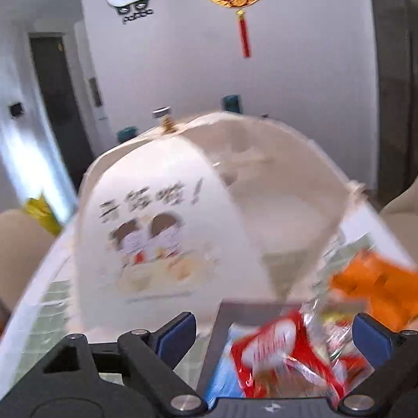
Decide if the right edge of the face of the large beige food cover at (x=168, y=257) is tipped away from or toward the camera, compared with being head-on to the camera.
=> Toward the camera
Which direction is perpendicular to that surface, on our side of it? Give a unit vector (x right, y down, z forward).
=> x=-0.23, y=-0.08, z=-0.97
